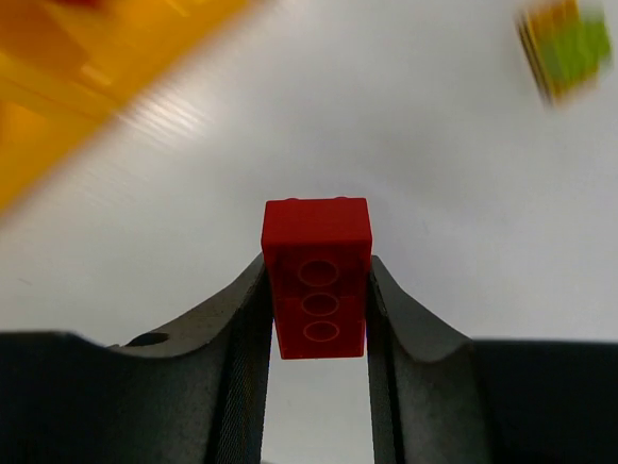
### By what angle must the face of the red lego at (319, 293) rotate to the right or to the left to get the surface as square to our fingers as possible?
Turn it to the left by 5 degrees.

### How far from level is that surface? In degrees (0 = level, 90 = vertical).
16 degrees.

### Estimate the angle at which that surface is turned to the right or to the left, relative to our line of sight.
To the right by 4 degrees.

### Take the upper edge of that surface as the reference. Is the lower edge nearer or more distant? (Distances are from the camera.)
More distant.

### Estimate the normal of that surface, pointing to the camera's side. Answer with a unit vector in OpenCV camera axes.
(0.02, 0.67, -0.74)

